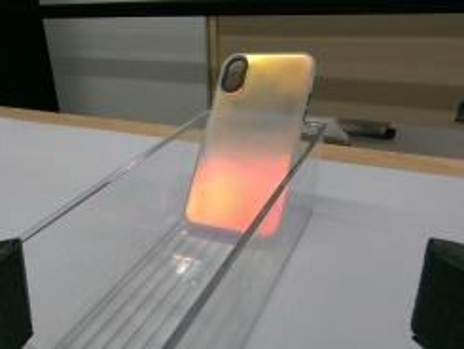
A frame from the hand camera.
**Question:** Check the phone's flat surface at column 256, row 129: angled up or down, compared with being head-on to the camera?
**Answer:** up

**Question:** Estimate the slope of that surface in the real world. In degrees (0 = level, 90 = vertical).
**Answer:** 47°

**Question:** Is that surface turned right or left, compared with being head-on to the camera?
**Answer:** left

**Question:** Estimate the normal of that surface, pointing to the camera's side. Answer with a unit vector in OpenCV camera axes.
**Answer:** x=-0.25, y=-0.31, z=-0.92

